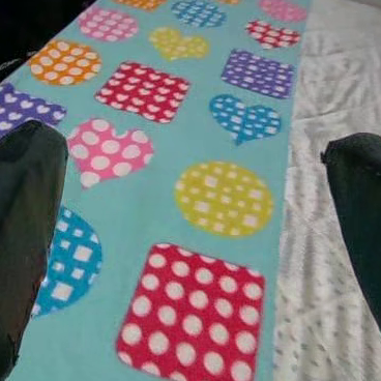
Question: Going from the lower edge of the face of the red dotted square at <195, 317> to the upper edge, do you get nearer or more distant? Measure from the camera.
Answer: More distant.

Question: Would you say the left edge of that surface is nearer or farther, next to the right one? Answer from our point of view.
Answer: Nearer.

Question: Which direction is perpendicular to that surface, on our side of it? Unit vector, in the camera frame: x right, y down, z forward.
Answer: [0.20, -0.66, -0.72]

